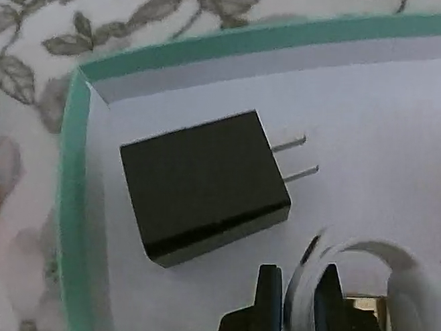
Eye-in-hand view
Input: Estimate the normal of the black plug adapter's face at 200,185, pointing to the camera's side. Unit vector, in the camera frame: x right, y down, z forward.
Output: [-0.03, -0.35, -0.94]
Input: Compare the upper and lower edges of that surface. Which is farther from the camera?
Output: upper
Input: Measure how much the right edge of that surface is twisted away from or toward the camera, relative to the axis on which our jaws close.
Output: away by 7 degrees
